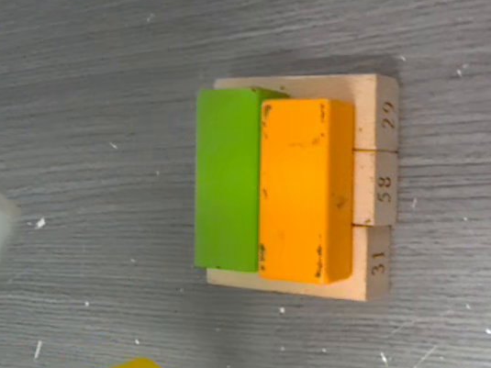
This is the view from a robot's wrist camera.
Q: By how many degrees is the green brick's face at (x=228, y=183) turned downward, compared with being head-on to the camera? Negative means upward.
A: -1
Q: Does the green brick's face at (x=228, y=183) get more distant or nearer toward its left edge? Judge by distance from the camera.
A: more distant
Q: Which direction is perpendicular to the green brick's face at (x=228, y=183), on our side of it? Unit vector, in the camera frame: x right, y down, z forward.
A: (-0.74, -0.01, -0.68)
